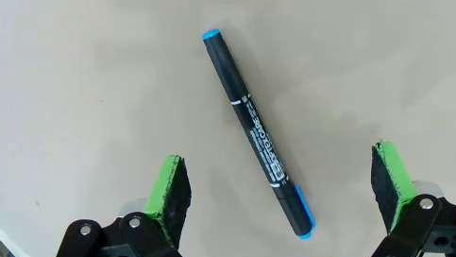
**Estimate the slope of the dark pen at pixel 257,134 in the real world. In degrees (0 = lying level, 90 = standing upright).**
0°

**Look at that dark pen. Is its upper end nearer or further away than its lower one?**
nearer

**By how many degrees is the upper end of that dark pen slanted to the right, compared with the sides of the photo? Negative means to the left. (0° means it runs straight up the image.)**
-27

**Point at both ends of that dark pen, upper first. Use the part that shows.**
207,32 and 310,236

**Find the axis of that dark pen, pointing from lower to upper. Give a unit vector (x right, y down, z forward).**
(-0.43, -0.83, -0.35)

